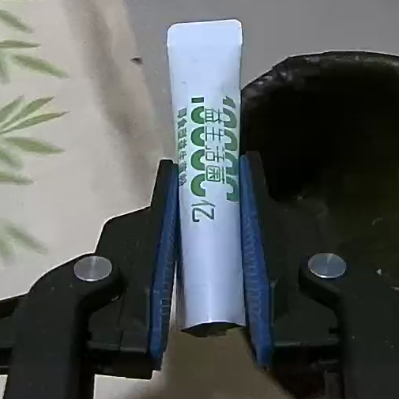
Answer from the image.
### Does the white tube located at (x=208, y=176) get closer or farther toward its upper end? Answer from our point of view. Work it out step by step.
Ends: upper (x=208, y=19); lower (x=208, y=332)
Axis, lower to upper (right, down, forward): (0.01, -0.87, 0.49)
Result: farther

